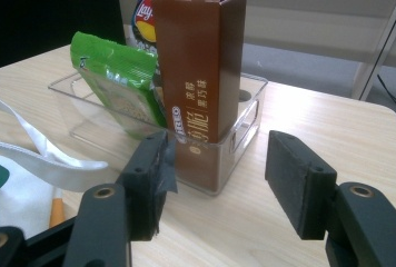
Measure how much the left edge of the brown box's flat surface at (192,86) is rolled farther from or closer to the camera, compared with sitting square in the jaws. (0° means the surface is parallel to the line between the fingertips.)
27° farther from the camera
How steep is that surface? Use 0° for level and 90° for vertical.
90°
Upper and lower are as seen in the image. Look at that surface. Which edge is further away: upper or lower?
the lower edge
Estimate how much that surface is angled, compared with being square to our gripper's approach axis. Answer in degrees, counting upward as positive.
-22
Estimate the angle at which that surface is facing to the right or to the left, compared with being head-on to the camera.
31° to the left
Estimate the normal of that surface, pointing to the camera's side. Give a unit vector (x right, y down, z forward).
(-0.45, 0.55, -0.70)
